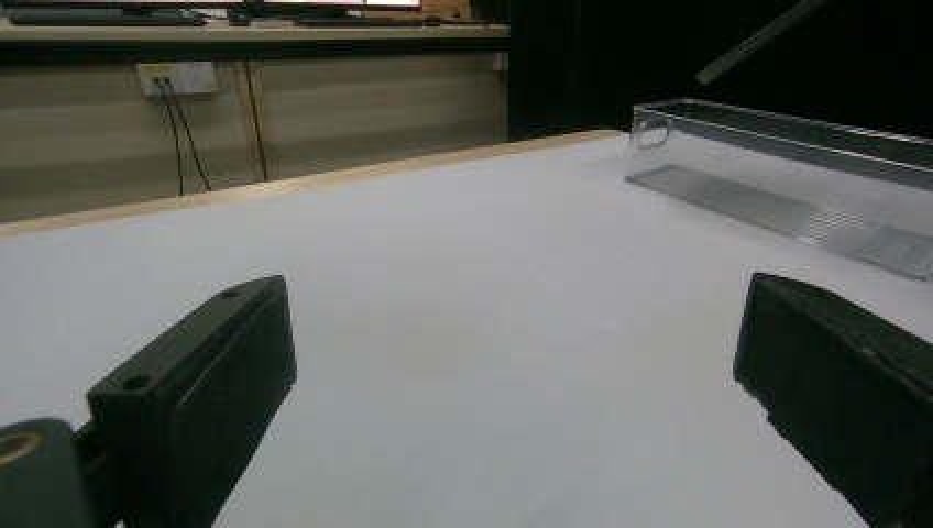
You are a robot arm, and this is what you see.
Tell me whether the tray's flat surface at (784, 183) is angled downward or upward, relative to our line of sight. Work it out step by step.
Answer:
Normal (right, down, forward): [-0.77, 0.33, -0.54]
Result: downward
